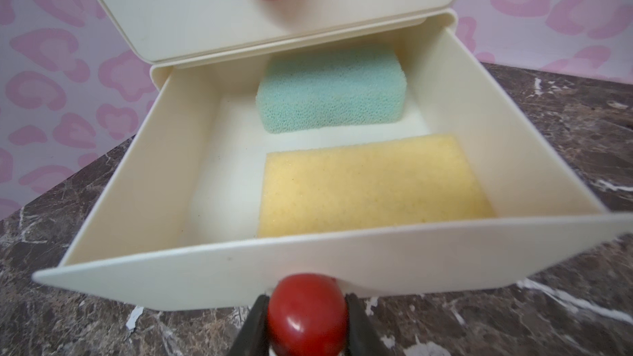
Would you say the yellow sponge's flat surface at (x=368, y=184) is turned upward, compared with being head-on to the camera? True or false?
true

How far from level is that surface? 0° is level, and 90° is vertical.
7°

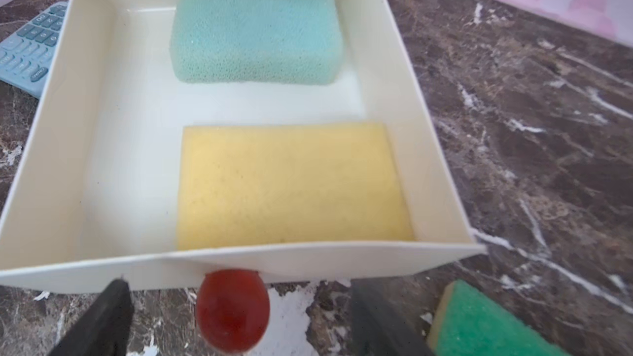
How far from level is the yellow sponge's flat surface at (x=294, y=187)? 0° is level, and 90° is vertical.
8°

